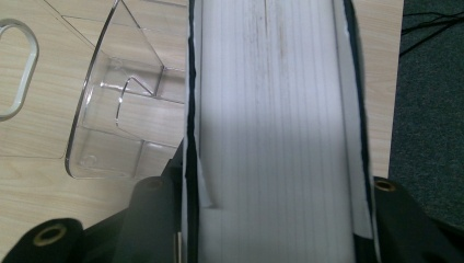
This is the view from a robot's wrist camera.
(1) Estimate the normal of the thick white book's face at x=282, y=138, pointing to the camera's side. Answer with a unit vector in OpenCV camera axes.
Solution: (-0.05, -0.13, -0.99)
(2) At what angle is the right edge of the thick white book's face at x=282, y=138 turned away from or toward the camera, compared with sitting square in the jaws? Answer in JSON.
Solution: {"direction": "toward", "degrees": 3}
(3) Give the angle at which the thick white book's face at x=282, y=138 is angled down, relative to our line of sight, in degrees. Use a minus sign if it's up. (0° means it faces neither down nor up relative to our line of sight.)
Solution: -6
